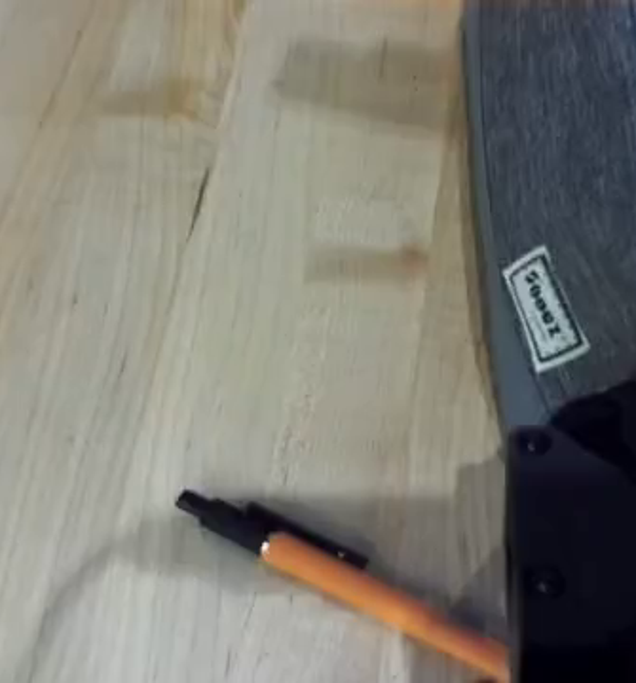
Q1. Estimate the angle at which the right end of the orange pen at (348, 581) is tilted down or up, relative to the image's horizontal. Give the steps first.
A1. Ends: right (511, 671); left (184, 489)
Result: Down by 29°.

